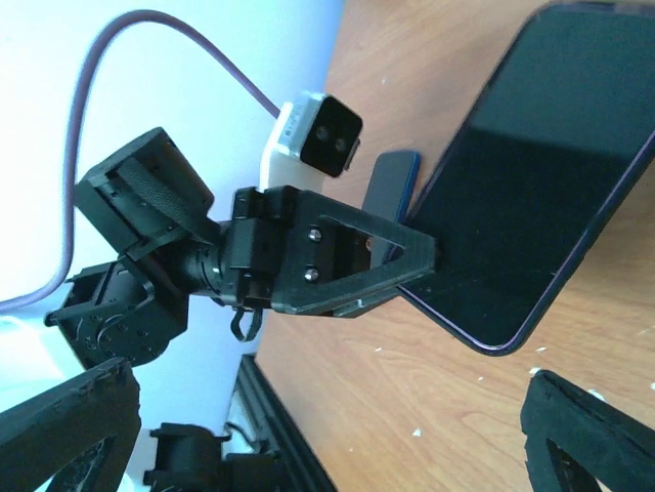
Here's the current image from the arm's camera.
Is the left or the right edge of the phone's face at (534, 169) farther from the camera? The left edge.
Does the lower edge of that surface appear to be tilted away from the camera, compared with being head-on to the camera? No.
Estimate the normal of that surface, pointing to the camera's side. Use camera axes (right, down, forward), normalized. (-0.70, -0.23, -0.68)
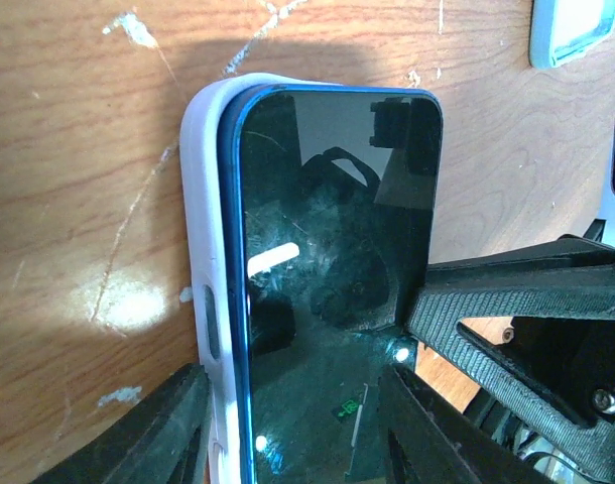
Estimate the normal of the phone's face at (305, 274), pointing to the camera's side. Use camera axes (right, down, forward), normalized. (0.62, 0.23, -0.75)
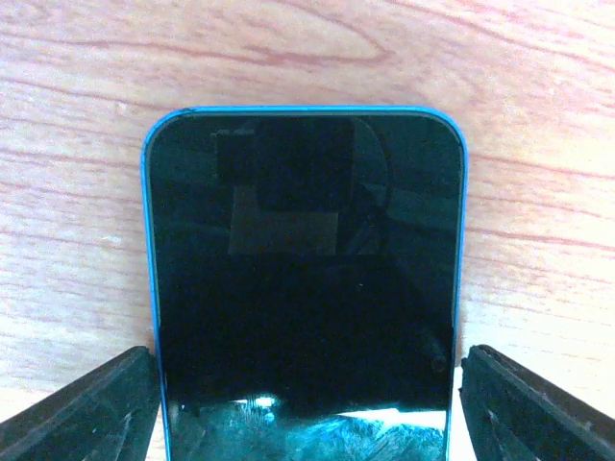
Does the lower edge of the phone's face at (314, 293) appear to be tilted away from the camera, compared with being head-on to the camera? Yes.
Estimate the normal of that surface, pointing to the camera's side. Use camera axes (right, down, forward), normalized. (0.06, 0.17, -0.98)
